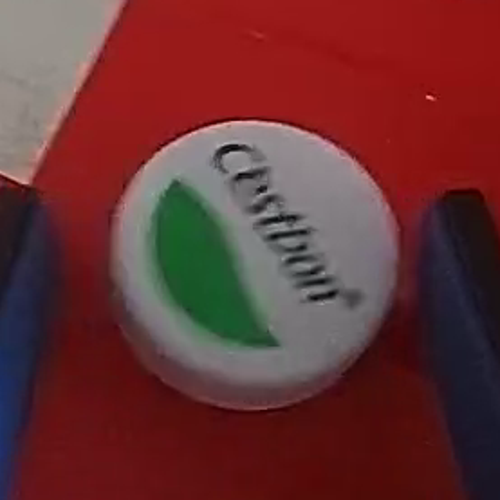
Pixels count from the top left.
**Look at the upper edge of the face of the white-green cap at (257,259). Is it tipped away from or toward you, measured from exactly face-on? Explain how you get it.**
Normal (right, down, forward): x=0.10, y=-0.30, z=-0.95
Result: Away

